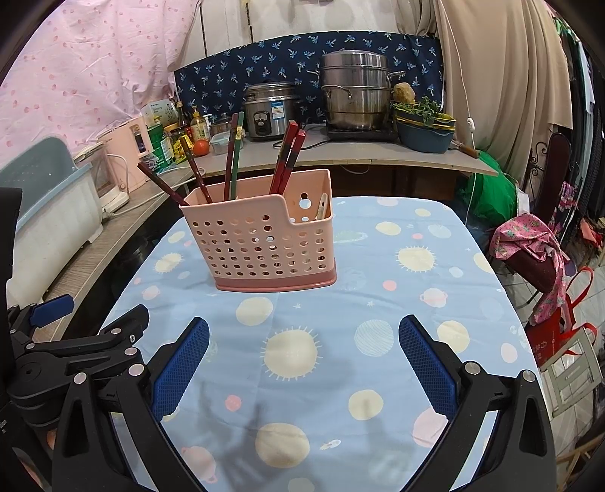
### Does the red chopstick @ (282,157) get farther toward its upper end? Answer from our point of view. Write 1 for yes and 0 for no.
0

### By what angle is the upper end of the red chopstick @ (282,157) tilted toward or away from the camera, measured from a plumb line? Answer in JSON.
{"direction": "toward", "degrees": 11}

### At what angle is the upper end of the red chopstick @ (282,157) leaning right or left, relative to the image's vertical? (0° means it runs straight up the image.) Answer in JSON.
{"direction": "right", "degrees": 17}

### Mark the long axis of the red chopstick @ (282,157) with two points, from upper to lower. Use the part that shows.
(294,120) and (271,194)

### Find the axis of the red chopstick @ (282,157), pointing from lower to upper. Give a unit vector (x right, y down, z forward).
(0.30, -0.67, -0.68)

